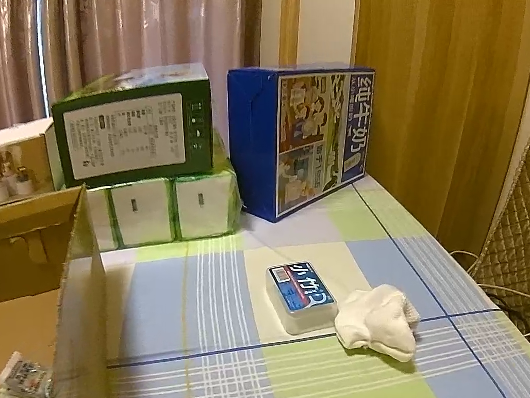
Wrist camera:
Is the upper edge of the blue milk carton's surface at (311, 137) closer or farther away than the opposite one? closer
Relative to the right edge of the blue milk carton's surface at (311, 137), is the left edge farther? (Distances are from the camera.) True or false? false
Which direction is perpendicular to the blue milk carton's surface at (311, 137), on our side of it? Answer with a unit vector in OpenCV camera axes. [0.75, 0.27, -0.61]
